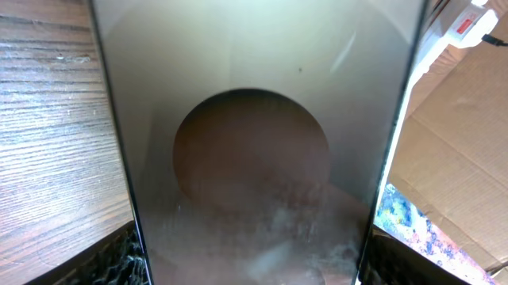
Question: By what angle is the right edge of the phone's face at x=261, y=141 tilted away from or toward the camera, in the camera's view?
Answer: toward by 3 degrees

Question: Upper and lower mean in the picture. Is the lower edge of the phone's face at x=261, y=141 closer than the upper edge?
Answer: no

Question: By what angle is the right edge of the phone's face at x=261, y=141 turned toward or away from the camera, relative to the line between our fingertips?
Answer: toward by 4 degrees

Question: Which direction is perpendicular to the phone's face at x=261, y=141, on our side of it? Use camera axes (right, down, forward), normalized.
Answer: [-0.07, 0.39, -0.92]

